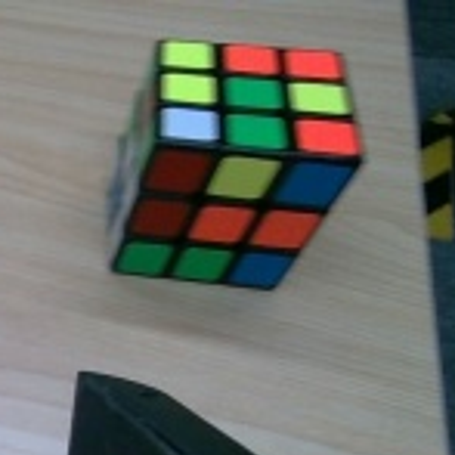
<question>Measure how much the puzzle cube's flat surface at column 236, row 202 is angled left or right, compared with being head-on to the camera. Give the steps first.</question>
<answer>Normal (right, down, forward): x=0.13, y=0.69, z=-0.71
Result: 11° right</answer>
